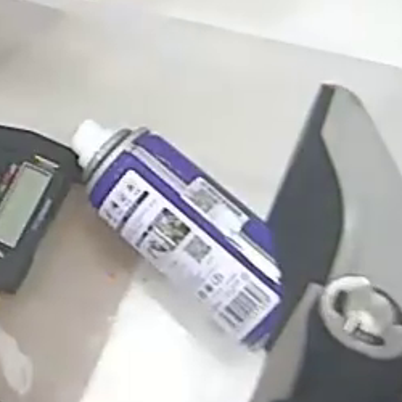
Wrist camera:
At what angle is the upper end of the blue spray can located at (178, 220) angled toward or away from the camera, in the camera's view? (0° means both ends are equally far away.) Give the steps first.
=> Ends: upper (82, 123); lower (284, 327)
Axis, lower to upper (right, down, forward): x=-0.70, y=-0.71, z=0.11
Result: 7 degrees away from the camera
